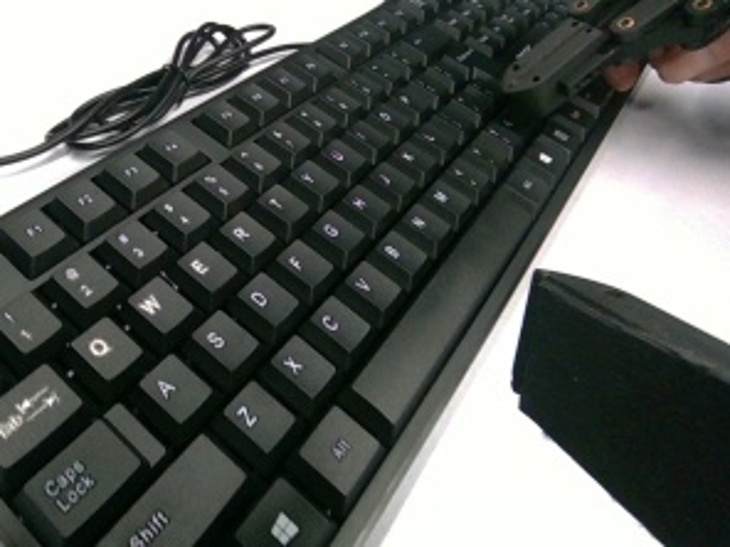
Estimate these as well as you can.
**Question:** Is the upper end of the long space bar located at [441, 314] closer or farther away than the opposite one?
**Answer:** farther away

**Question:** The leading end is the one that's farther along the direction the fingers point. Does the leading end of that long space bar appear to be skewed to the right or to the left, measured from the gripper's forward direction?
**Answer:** right

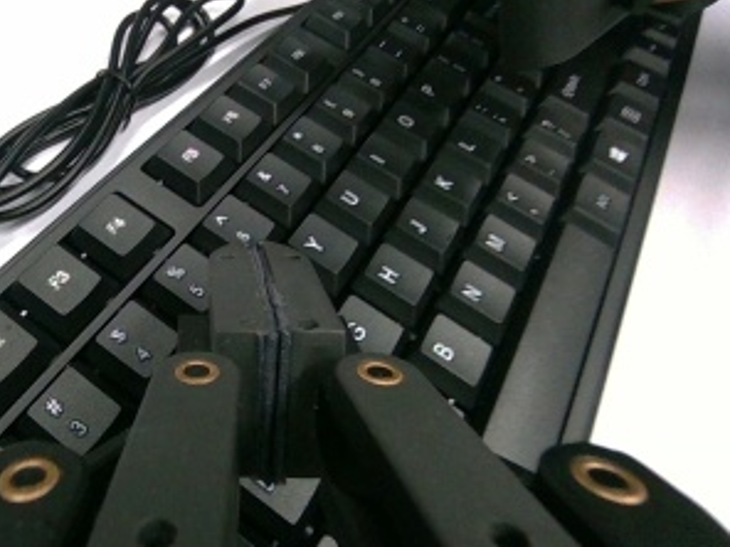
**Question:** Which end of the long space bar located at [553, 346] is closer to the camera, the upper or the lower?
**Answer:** lower

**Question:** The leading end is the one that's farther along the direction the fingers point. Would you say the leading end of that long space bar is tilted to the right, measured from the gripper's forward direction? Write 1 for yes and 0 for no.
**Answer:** 1

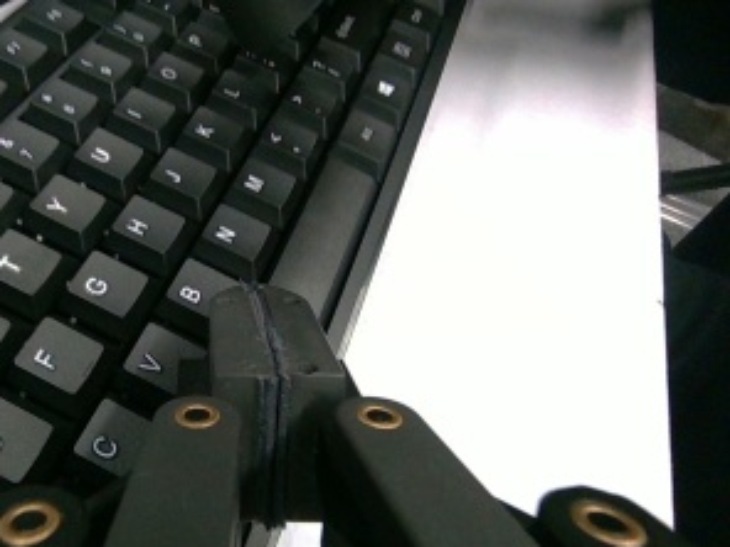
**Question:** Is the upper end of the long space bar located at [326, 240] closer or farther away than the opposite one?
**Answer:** farther away

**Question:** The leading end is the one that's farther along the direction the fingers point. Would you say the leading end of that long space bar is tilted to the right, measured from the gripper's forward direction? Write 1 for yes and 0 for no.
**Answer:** 1

